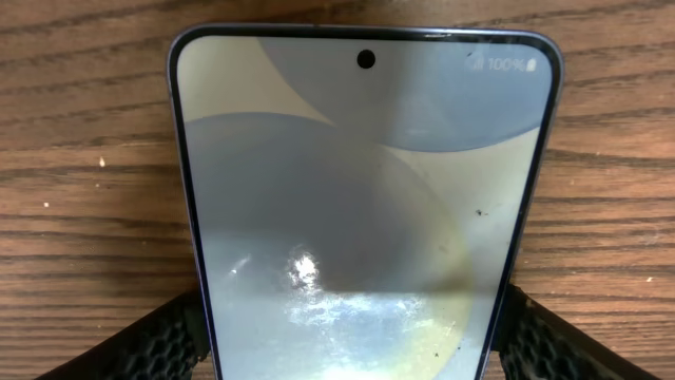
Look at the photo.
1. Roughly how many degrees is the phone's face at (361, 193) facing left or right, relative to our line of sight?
4 degrees right
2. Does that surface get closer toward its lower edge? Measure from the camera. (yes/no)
No
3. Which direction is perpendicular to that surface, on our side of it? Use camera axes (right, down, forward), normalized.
x=0.00, y=0.39, z=-0.92
